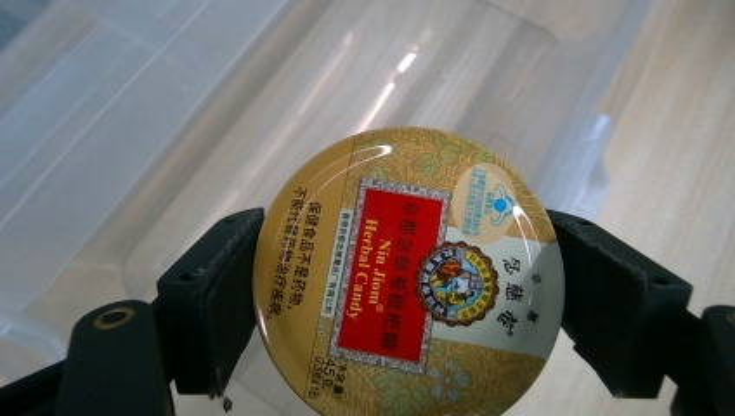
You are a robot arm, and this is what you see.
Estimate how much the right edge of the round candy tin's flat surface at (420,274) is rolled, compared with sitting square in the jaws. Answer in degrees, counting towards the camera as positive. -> 2
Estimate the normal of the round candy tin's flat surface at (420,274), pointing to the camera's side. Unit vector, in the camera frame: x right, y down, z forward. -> (-0.03, -0.14, -0.99)
